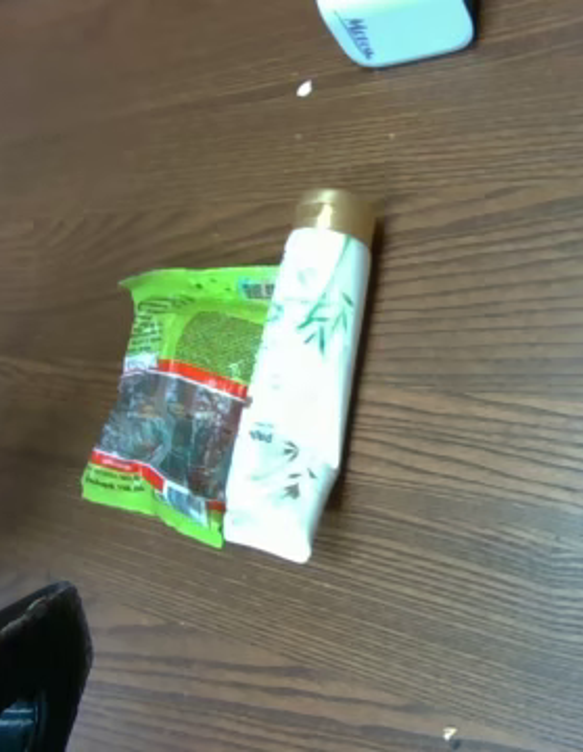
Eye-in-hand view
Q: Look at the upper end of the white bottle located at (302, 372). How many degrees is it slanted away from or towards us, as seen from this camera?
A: 7 degrees away from us
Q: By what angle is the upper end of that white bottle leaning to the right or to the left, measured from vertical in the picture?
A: 11 degrees to the right
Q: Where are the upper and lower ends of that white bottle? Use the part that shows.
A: (338, 190) and (266, 556)
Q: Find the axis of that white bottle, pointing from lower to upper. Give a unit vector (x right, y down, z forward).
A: (0.19, -0.98, 0.10)
